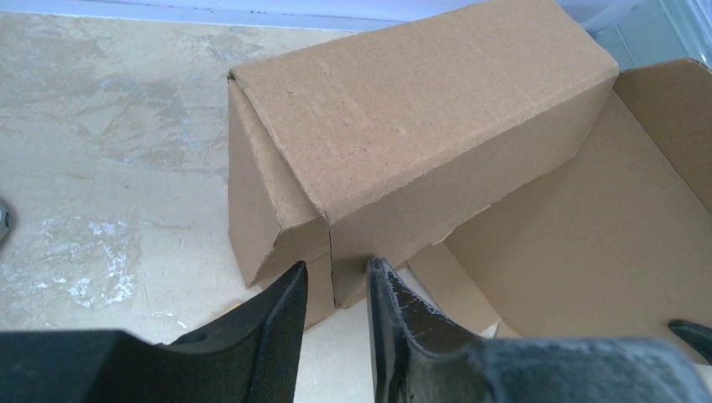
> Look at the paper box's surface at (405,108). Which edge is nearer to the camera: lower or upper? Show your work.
Normal (right, down, forward): [0.17, -0.43, -0.89]
Result: The lower edge.
